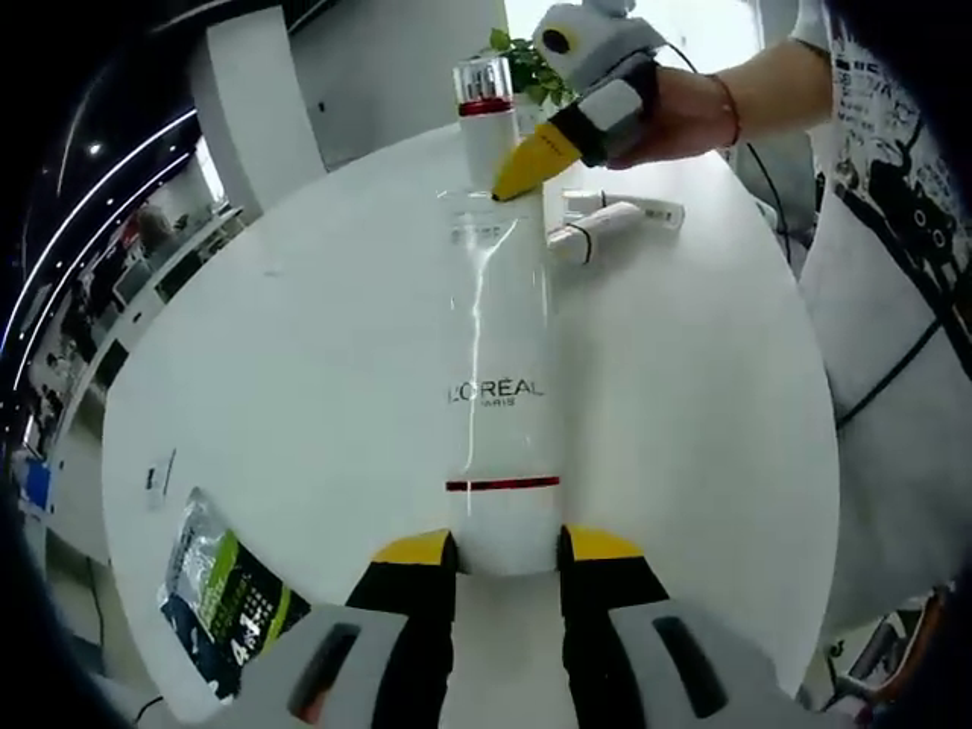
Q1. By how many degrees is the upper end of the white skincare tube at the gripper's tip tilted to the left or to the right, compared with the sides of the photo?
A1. 0°.

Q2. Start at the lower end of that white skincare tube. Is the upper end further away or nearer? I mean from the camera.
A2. Further away.

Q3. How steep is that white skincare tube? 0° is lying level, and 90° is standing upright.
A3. 20°.

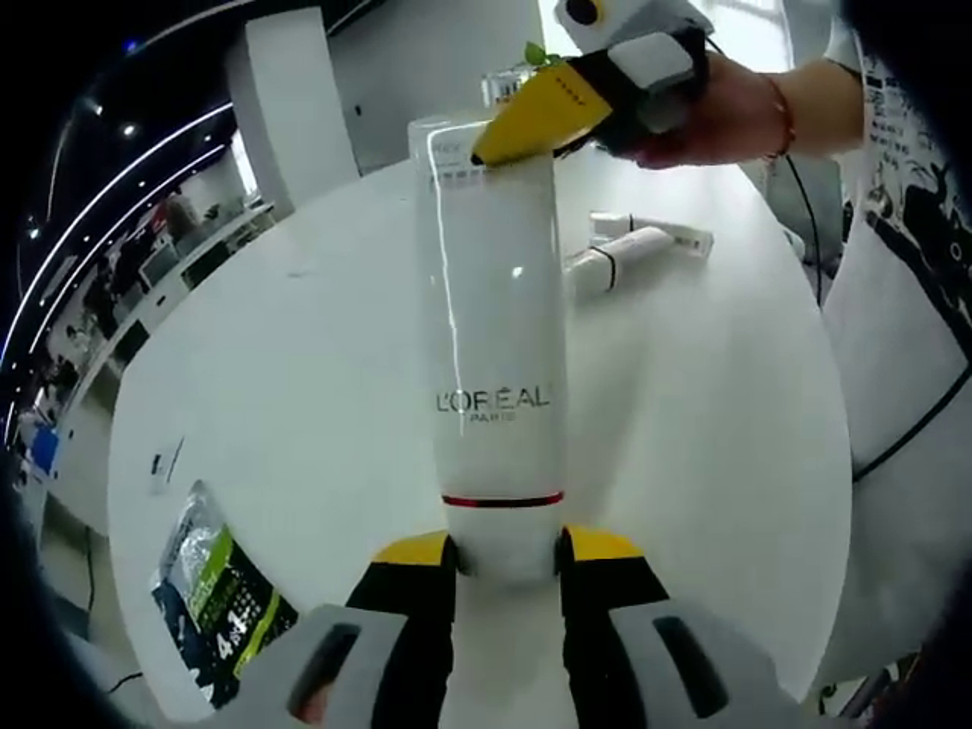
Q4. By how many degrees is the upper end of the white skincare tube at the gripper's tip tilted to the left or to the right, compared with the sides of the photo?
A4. Left by 6°.

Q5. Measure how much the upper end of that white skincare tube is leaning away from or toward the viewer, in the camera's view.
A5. Toward by 1°.

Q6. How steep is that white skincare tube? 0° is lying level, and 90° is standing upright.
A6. 47°.

